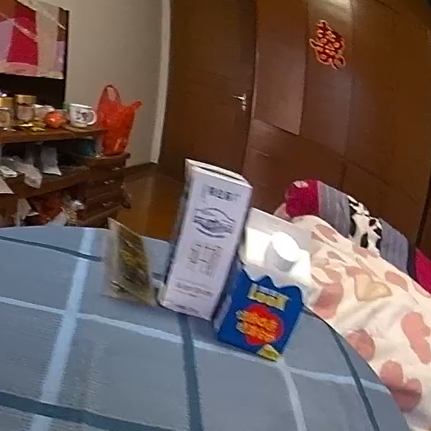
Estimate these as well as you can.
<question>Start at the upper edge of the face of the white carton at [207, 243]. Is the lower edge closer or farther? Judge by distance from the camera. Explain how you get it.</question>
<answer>Normal (right, down, forward): [0.19, 0.31, -0.93]
Result: farther</answer>
